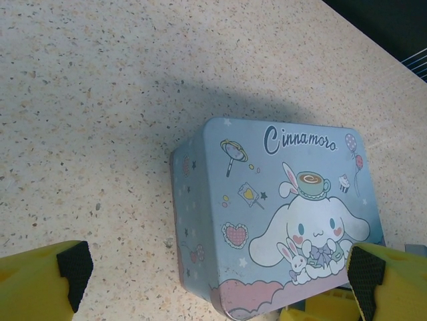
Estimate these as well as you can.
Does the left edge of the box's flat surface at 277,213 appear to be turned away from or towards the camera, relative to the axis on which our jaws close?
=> towards
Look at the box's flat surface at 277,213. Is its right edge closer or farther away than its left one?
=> farther away
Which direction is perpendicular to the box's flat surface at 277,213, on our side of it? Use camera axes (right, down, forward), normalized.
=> x=0.45, y=-0.23, z=-0.86
